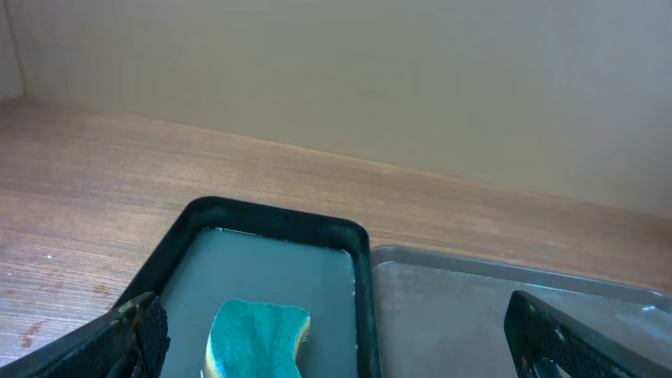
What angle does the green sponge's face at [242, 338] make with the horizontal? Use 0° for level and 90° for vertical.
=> 3 degrees
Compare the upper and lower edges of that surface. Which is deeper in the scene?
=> The upper edge
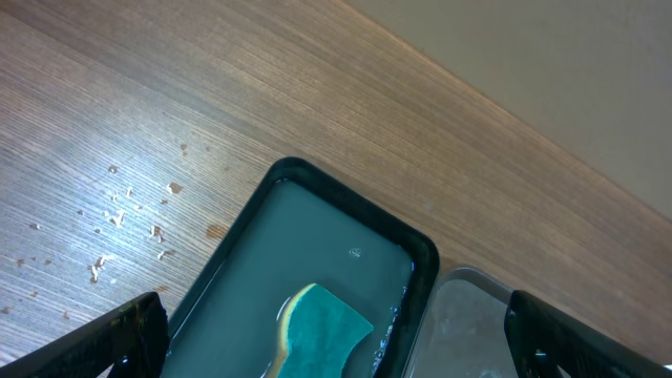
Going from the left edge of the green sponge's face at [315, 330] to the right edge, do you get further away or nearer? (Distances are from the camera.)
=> Further away
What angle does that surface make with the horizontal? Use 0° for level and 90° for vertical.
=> 3 degrees
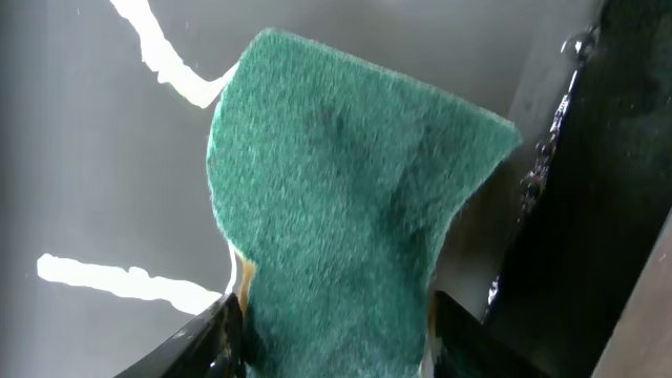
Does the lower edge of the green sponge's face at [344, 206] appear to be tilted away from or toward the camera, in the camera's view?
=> Away from the camera
